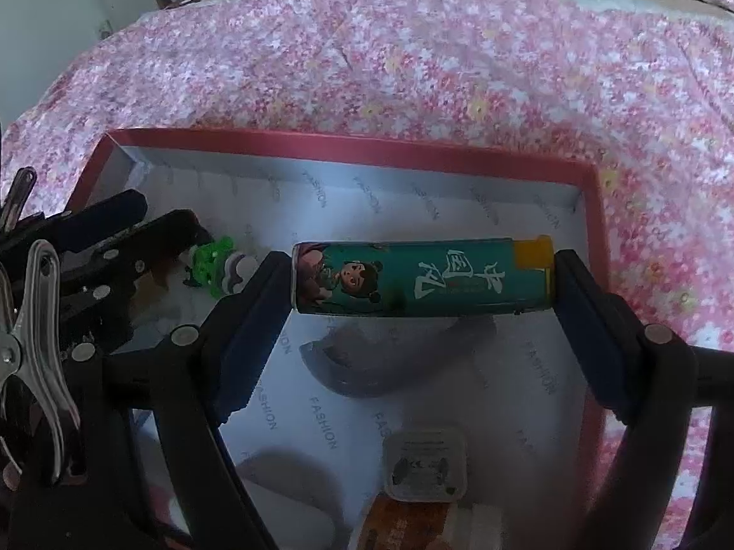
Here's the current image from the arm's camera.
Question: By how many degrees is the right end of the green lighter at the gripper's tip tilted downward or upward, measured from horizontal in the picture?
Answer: 1 degree upward

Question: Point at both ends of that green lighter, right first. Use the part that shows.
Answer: [554, 274] and [292, 277]

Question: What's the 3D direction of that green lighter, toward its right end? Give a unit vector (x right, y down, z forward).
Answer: x=0.98, y=0.01, z=-0.20

